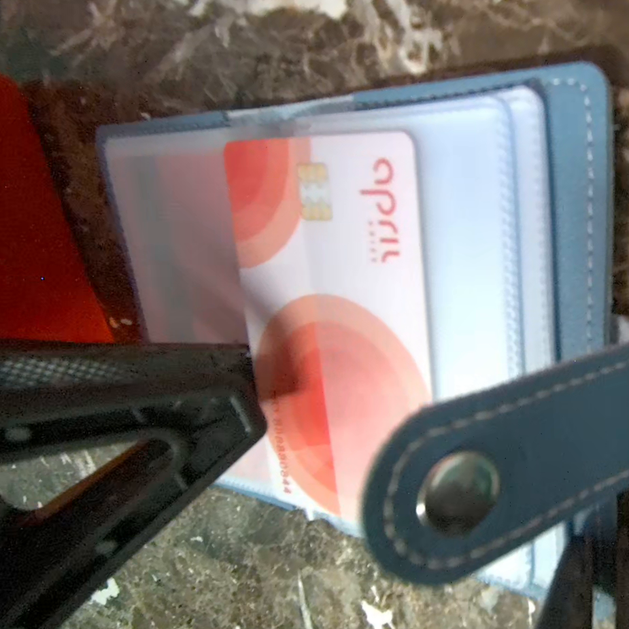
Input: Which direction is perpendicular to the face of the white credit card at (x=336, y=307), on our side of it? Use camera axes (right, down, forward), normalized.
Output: [-0.78, 0.21, -0.59]
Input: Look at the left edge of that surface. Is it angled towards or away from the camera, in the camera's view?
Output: away
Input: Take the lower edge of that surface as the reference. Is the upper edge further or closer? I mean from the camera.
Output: closer
